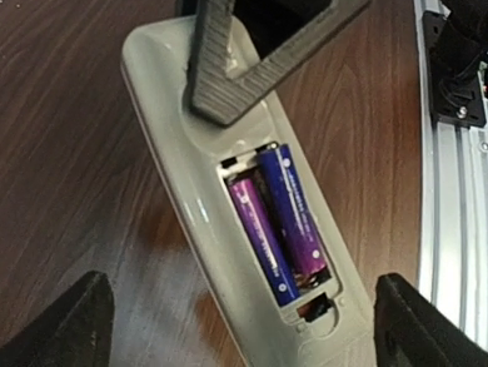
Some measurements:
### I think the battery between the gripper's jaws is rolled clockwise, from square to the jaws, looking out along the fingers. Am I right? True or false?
false

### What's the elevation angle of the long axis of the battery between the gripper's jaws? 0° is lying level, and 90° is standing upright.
24 deg

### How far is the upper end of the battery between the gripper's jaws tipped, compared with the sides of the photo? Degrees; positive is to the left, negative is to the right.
23

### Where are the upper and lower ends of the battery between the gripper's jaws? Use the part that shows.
(239, 180) and (291, 302)

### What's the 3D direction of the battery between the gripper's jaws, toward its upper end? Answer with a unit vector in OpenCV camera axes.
[-0.39, -0.92, 0.01]

